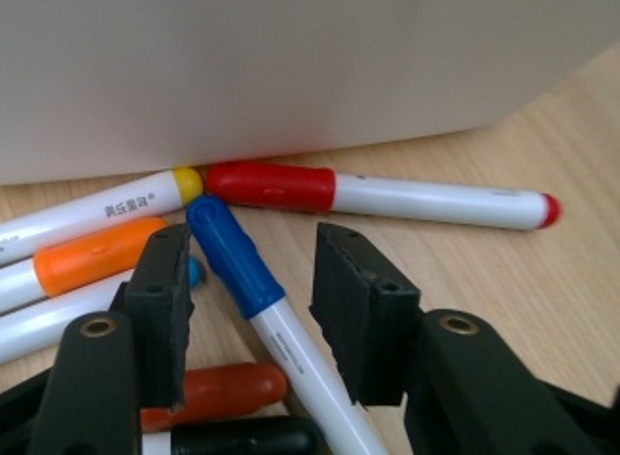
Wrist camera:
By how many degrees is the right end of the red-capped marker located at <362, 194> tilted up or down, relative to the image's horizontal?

down by 6 degrees

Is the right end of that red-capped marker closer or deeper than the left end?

deeper

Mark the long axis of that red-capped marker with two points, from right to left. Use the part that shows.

<560, 215> and <207, 179>

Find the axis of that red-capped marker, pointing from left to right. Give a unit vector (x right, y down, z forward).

[0.95, 0.09, 0.28]

